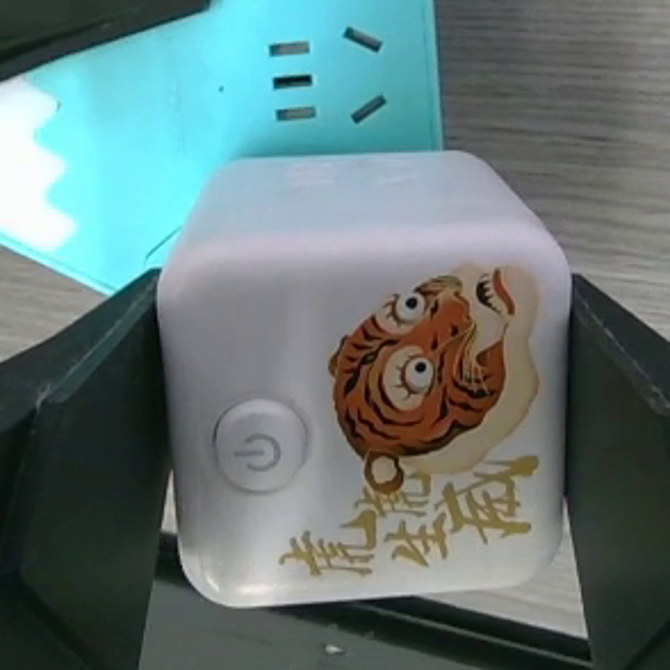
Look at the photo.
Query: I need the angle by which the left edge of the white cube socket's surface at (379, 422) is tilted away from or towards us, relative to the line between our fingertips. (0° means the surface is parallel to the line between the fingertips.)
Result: towards us by 5°
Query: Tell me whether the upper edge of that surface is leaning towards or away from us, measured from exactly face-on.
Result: towards us
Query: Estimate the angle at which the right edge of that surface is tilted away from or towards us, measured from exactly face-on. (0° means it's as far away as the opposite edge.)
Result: away from us by 5°
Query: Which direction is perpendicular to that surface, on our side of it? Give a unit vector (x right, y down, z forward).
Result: (0.04, 0.32, -0.95)
